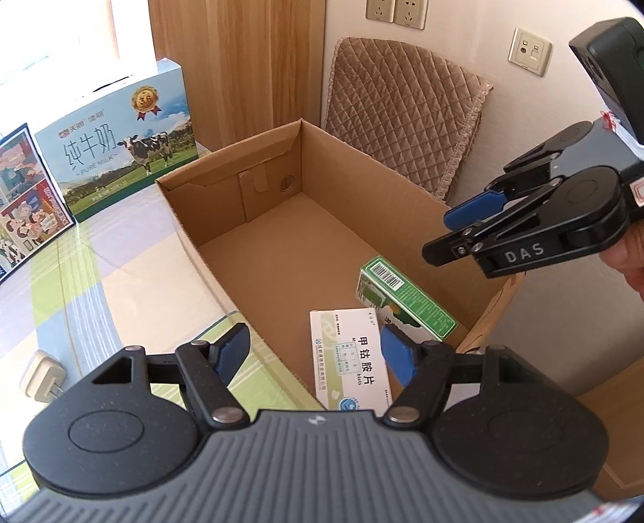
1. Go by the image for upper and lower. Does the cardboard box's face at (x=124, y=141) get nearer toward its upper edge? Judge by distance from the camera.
Yes
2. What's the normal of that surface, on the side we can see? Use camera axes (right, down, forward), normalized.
(0.61, 0.62, -0.48)
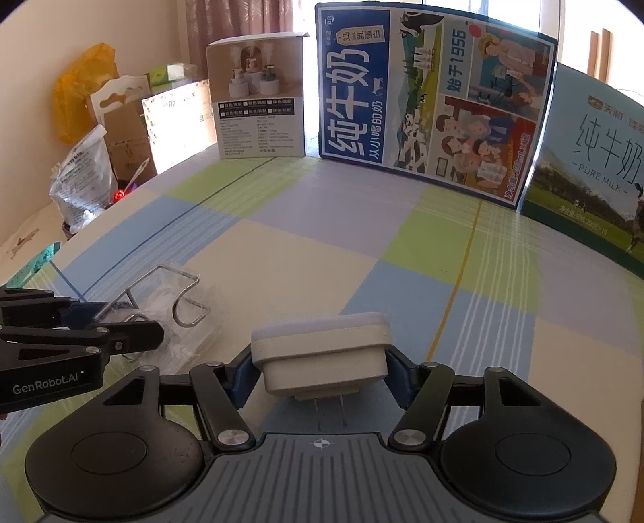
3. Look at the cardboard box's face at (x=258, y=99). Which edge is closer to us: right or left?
The right edge
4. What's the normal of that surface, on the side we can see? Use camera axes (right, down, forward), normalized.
(-0.12, 0.65, -0.75)
